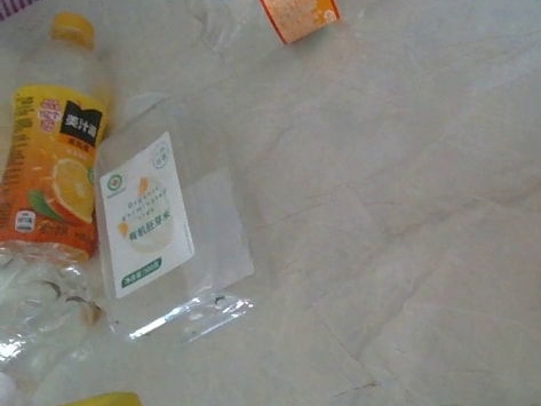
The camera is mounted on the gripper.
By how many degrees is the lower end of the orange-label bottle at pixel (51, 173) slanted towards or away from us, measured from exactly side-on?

towards us by 24 degrees

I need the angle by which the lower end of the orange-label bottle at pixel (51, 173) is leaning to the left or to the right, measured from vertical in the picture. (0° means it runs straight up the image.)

to the left by 3 degrees

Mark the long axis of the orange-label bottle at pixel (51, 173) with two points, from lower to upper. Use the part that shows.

(47, 257) and (55, 85)

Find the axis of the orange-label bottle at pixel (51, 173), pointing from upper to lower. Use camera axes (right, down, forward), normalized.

[0.07, 0.93, -0.35]

